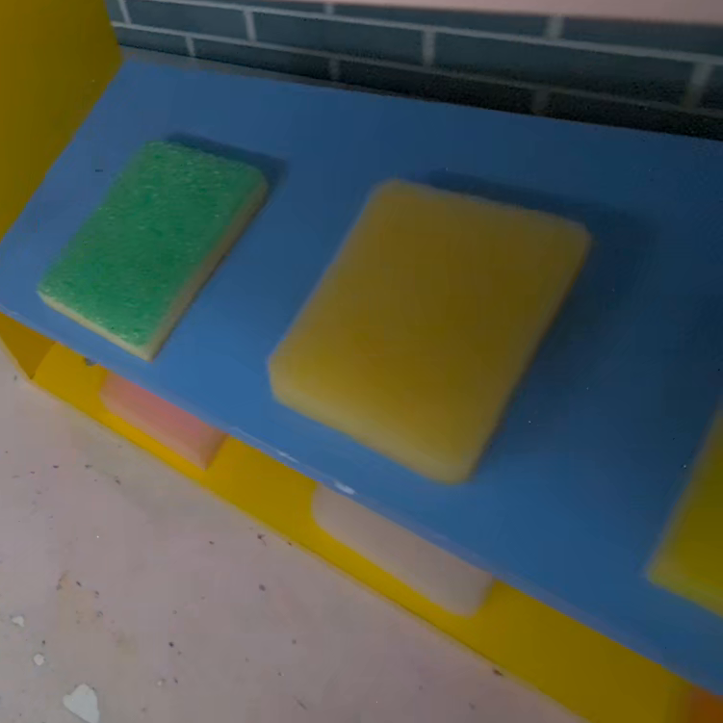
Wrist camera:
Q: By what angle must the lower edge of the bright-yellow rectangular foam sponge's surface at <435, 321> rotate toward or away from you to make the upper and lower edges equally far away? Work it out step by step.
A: Normal (right, down, forward): x=-0.03, y=-0.45, z=-0.89
Result: turn it away from me by 29°
